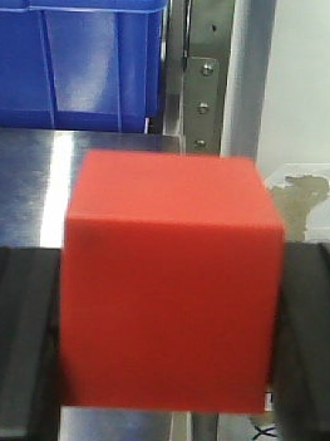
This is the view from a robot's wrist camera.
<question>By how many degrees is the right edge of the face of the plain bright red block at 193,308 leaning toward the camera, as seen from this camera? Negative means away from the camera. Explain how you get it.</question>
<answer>Normal (right, down, forward): x=0.02, y=0.51, z=-0.86
Result: -4</answer>
